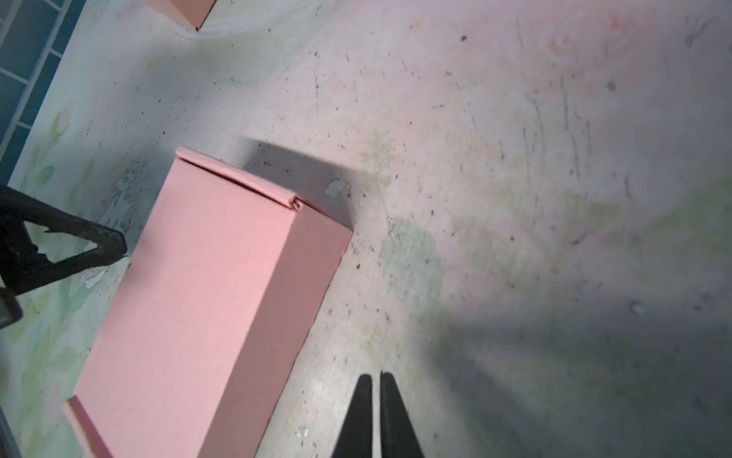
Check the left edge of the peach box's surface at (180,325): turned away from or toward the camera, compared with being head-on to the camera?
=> Away from the camera.
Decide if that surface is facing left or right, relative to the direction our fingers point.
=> Left.
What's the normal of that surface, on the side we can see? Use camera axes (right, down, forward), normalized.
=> x=-0.39, y=-0.24, z=-0.89
